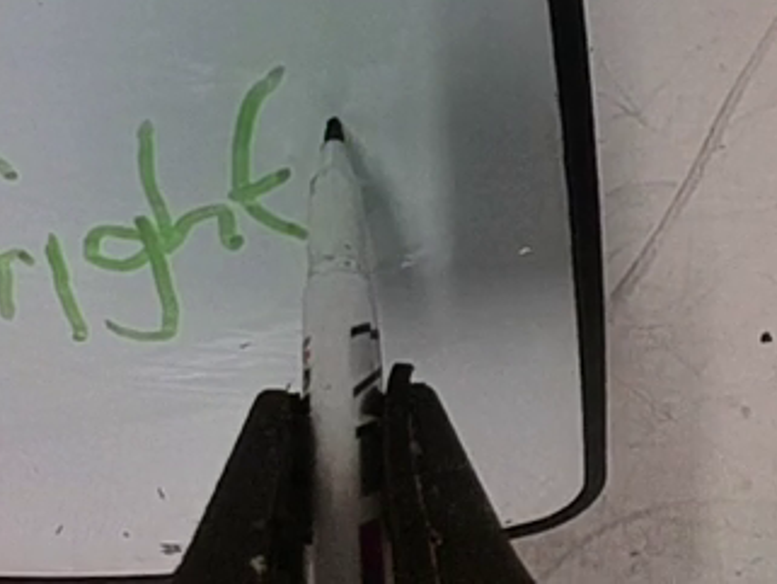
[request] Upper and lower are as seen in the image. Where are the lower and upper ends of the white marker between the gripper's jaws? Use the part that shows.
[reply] column 348, row 583 and column 338, row 119
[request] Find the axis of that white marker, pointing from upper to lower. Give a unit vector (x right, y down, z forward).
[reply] x=0.06, y=0.61, z=-0.79
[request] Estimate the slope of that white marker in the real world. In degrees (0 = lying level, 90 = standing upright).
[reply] 32 deg.
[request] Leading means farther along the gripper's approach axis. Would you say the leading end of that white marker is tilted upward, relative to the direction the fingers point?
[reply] No.
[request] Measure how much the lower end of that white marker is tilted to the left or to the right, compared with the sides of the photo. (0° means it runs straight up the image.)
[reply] Right by 1 deg.
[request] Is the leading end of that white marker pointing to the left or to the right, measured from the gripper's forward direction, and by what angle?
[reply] Left by 1 deg.
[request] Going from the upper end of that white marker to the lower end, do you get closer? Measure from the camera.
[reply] Yes.
